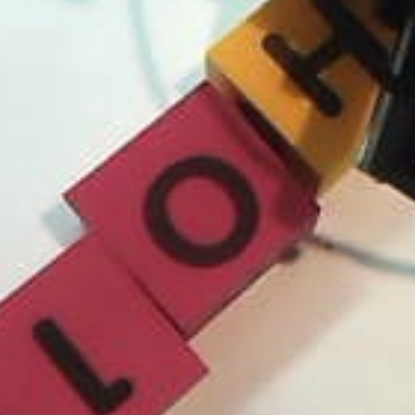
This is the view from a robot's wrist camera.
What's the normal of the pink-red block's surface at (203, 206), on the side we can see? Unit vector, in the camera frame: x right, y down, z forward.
(0.00, -0.12, -0.99)

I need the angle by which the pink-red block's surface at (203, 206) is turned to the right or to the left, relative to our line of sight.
0°

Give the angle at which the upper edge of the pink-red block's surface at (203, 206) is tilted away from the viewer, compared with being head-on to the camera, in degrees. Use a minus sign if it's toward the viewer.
7

